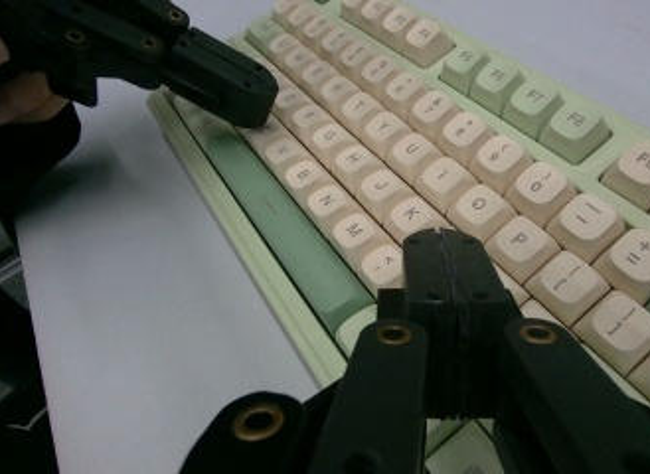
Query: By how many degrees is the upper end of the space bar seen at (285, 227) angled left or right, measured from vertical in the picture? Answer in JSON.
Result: {"direction": "left", "degrees": 36}
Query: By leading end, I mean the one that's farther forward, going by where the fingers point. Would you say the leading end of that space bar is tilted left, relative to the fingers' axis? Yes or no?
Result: yes
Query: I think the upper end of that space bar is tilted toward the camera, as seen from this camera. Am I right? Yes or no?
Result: no
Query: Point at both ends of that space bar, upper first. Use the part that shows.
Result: (213, 127) and (352, 319)
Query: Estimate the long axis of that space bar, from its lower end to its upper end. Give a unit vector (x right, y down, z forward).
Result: [-0.48, -0.62, 0.62]
